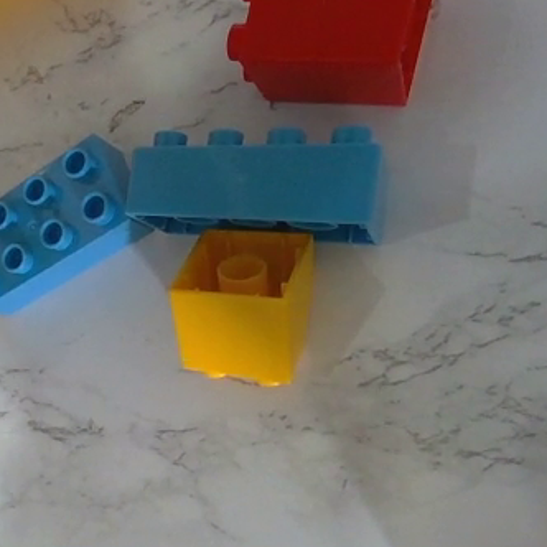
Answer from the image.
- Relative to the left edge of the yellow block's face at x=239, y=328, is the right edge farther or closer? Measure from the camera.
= closer
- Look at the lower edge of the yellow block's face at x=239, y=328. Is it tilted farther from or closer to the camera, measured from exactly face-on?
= farther from the camera
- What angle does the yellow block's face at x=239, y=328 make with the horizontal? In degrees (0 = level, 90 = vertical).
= 41 deg
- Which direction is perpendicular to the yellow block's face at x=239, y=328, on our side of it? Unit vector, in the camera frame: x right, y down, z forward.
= x=-0.21, y=0.56, z=-0.80
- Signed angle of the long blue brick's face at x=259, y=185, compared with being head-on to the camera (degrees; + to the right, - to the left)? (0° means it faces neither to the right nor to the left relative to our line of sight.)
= -14
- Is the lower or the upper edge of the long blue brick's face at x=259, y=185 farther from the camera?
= the upper edge
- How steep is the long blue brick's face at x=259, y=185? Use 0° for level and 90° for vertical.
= 1 deg
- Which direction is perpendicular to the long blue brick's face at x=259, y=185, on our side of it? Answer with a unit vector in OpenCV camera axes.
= x=-0.20, y=-0.13, z=-0.97
